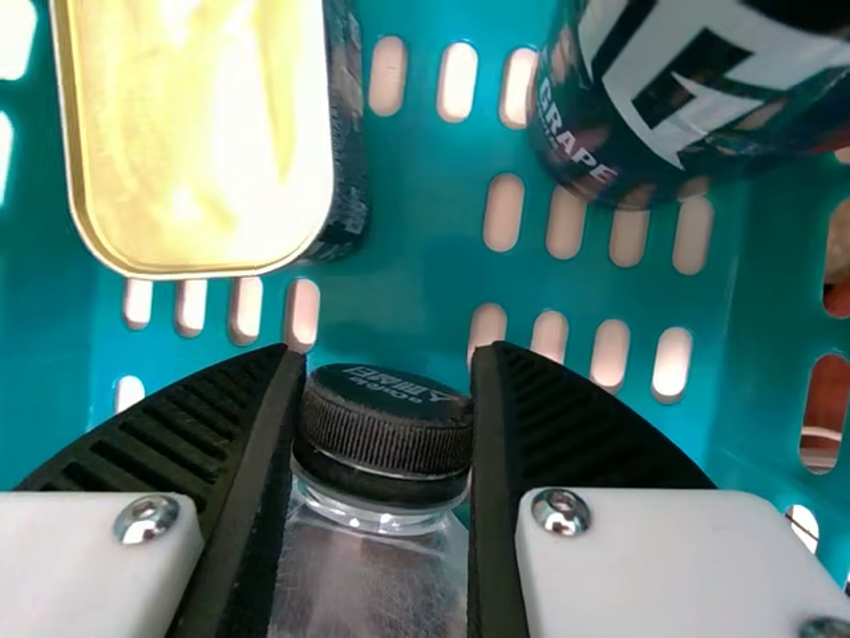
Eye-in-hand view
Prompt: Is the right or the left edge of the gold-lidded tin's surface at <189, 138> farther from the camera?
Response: The left edge.

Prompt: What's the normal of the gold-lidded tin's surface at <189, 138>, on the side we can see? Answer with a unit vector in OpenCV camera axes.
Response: x=-0.07, y=0.06, z=-1.00

